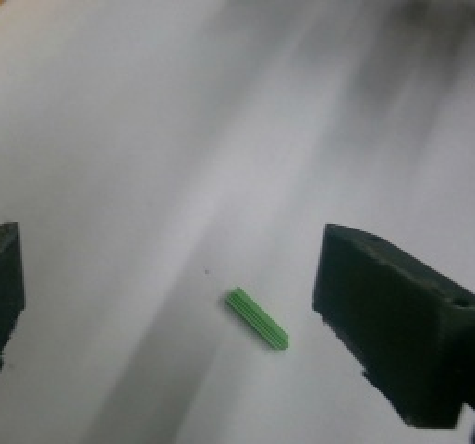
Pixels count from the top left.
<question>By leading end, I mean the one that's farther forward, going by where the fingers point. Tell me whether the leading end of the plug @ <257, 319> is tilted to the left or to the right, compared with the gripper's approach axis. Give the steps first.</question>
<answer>Ends: left <228, 292>; right <287, 348>
Axis, right to left (right, down, forward): [-0.73, -0.69, 0.03]
Fingers: [-0.24, -0.30, 0.92]
Result: to the left</answer>
